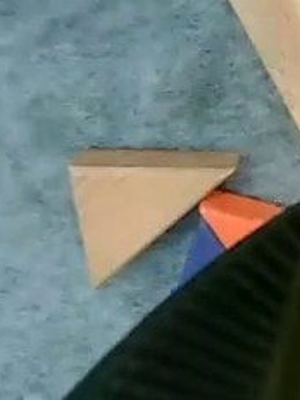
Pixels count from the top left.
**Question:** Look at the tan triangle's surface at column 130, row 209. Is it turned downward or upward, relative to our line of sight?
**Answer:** down

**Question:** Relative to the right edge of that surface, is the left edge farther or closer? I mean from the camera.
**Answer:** farther

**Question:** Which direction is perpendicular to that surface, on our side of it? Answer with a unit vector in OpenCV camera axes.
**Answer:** (-0.26, 0.58, -0.77)

